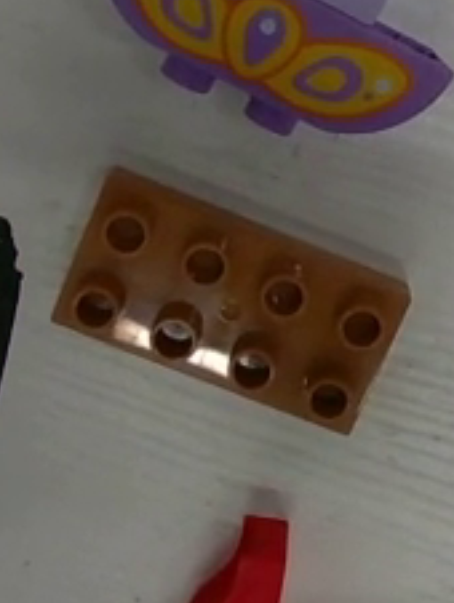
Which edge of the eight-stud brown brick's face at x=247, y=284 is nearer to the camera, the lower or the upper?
upper

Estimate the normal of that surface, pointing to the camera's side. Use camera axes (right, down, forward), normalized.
(-0.10, 0.35, -0.93)

